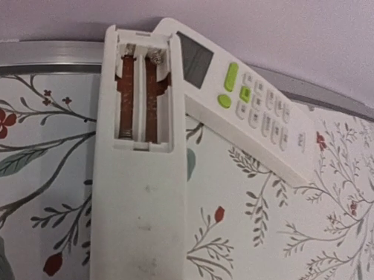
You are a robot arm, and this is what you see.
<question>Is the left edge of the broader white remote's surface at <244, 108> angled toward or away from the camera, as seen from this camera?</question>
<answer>toward</answer>
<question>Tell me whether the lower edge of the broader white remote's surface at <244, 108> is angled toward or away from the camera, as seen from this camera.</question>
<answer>toward</answer>
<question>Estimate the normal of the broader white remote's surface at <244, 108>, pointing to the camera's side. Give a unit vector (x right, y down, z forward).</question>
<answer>[0.45, -0.33, -0.83]</answer>
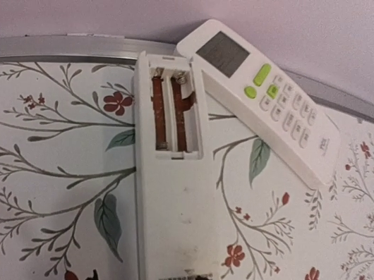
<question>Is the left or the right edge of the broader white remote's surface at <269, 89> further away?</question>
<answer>the right edge</answer>
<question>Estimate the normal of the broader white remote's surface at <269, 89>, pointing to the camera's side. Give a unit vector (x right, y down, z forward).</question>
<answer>[0.30, -0.32, -0.90]</answer>
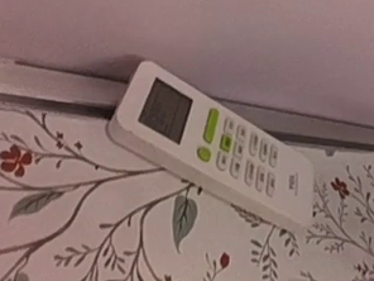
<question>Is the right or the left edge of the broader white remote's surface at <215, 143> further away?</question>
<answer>the right edge</answer>
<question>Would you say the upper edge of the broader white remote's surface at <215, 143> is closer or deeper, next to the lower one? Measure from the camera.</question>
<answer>deeper</answer>
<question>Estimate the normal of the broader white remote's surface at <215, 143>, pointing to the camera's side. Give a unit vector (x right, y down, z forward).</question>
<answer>[0.49, -0.47, -0.73]</answer>
